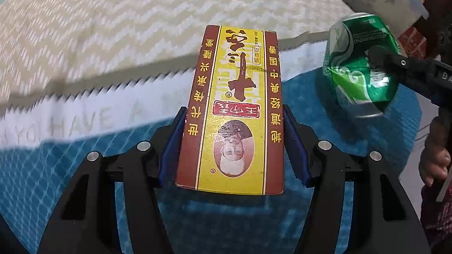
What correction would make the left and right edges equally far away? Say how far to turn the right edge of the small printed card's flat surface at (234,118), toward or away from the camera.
Turn it toward the camera by 4 degrees.
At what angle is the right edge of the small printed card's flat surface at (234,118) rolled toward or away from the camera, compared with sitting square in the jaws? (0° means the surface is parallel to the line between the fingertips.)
Away by 3 degrees.
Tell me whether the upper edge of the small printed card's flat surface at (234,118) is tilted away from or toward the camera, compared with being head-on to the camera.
Away.
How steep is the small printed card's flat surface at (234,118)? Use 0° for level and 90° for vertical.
11 degrees.
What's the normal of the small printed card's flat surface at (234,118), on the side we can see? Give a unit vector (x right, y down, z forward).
(0.03, -0.28, -0.96)
